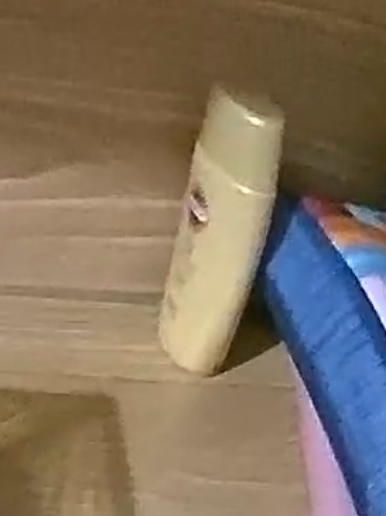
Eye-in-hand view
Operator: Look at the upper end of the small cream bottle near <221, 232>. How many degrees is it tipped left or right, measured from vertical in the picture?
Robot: 13 deg right
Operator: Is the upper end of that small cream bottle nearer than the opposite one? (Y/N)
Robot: Y
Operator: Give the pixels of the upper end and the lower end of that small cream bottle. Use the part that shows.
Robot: <247, 93> and <184, 370>
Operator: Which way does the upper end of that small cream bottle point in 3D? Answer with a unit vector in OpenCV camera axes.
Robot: [0.24, -0.85, -0.46]
